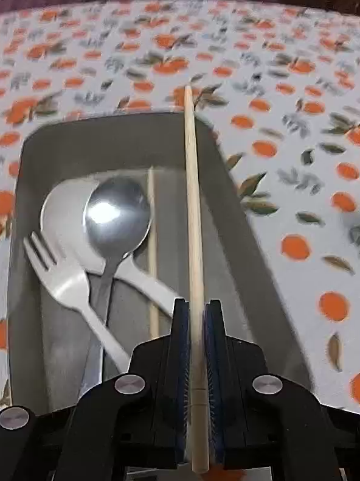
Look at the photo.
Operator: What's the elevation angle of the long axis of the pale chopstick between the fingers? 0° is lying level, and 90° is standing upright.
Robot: 4°
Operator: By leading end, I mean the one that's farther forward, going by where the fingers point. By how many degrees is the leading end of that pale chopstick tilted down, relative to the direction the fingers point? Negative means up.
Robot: -39
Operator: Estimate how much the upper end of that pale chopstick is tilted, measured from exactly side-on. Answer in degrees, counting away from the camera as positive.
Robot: 36
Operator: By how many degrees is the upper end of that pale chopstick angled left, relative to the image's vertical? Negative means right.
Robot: 2
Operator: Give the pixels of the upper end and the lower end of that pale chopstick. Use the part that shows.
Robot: 189,85 and 202,473
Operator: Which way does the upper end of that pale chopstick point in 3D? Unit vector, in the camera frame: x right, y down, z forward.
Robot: x=-0.01, y=-0.84, z=0.54
